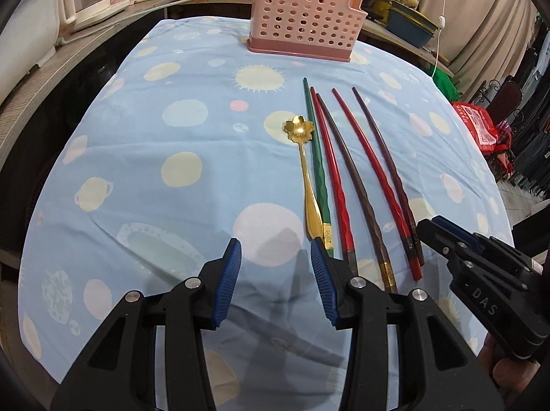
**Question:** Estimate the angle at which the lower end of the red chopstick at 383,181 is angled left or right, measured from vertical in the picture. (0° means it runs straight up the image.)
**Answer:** right by 24°

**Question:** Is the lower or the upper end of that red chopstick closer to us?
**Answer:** lower

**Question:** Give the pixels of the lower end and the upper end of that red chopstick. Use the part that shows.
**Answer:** 418,280 and 332,88

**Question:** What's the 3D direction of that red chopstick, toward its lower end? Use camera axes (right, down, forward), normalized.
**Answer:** (0.19, 0.90, -0.39)

